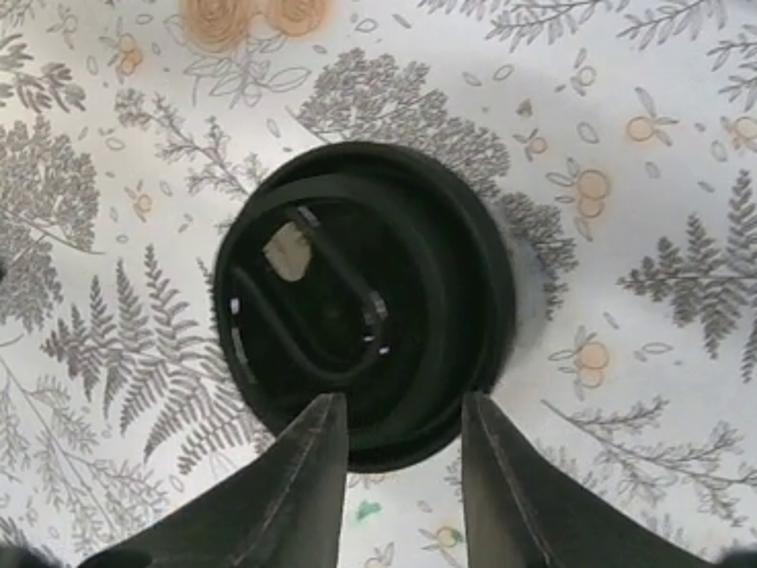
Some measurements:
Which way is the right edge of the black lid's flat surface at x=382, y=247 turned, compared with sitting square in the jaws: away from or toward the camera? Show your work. Normal (right, down, forward): (-0.47, 0.08, -0.88)
Line between the fingertips: (1.00, 0.00, -0.04)
Result: toward the camera
